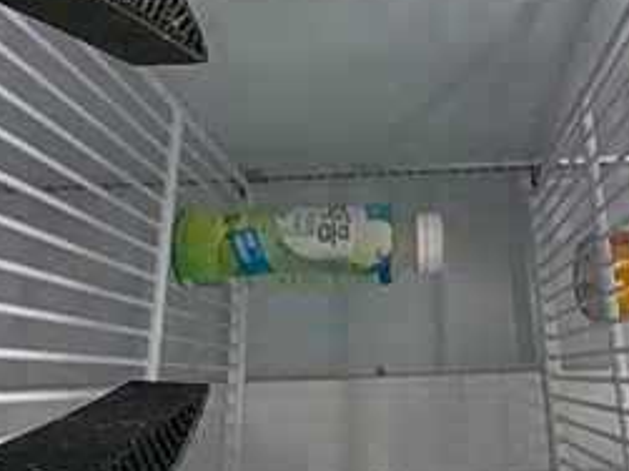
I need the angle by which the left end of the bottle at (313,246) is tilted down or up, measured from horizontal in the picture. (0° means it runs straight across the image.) down by 1 degree
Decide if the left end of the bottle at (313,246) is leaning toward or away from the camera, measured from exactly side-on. away
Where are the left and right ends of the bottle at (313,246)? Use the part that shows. (174,249) and (442,243)
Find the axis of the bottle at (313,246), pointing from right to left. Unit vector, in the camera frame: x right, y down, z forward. x=-0.99, y=0.02, z=0.15
